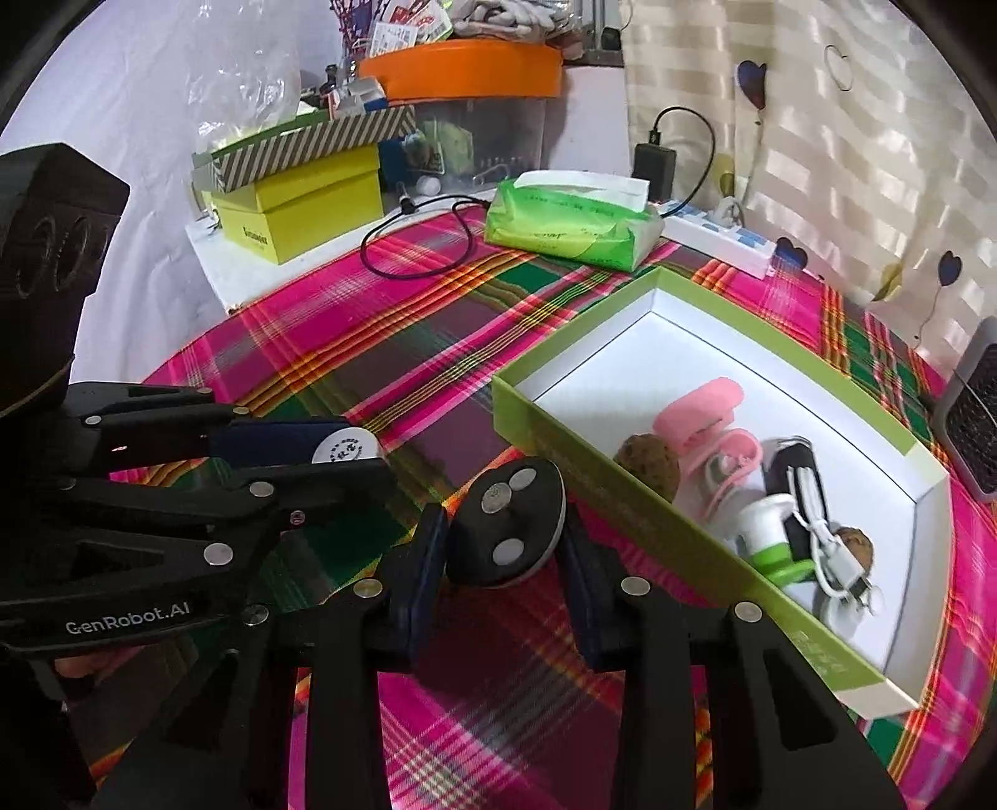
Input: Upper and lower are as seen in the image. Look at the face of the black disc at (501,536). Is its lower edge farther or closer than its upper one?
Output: closer
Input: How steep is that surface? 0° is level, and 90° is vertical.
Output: 31°
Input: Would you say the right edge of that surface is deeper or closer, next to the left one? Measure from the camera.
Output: closer
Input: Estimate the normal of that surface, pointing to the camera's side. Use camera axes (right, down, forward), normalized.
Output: [-0.52, -0.66, -0.54]
